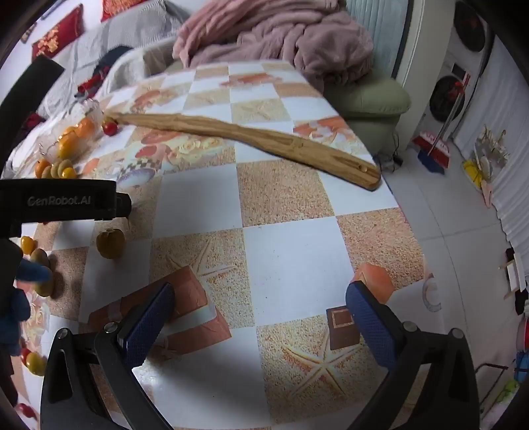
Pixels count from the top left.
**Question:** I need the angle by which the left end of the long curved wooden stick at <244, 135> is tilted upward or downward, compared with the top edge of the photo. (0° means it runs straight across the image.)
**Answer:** Up by 13 deg.

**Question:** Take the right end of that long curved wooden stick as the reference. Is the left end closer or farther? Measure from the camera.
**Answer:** Farther.

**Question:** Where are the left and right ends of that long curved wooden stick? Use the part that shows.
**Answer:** <104, 118> and <379, 181>

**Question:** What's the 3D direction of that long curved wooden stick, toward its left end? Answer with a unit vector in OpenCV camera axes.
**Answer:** [-0.90, -0.36, 0.25]

